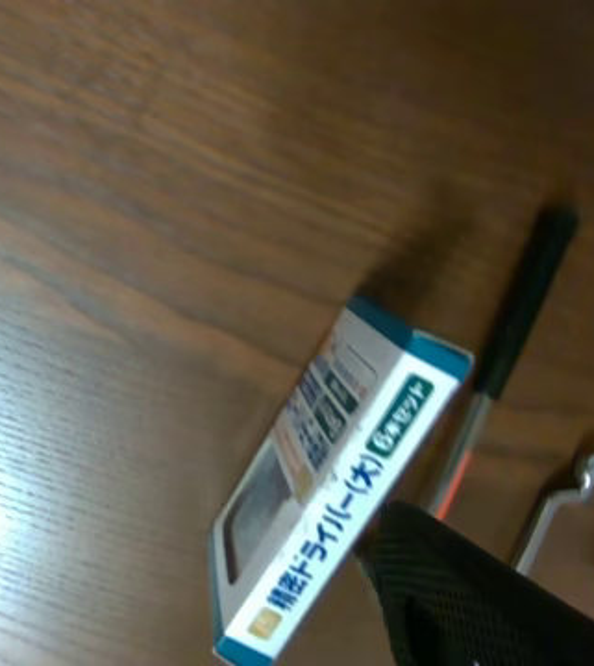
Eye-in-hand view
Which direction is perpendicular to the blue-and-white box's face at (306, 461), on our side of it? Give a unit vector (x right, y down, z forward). (-0.85, -0.45, -0.29)
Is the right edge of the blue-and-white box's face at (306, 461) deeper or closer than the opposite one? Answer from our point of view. closer
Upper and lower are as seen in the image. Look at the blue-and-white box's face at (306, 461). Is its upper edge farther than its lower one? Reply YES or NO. YES
